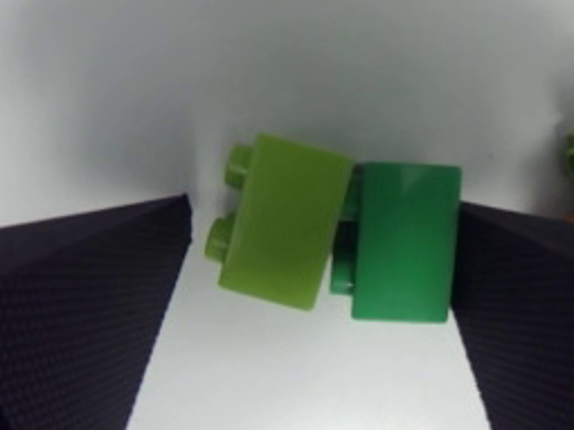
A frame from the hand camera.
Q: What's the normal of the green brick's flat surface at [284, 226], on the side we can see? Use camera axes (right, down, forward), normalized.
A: x=-0.05, y=0.07, z=-1.00
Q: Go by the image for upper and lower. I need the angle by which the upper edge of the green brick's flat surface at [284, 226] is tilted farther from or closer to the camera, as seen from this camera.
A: 5 deg closer
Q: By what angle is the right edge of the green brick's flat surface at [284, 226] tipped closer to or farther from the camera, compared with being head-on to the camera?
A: 3 deg closer
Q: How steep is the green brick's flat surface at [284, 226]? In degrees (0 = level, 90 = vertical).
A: 2 deg
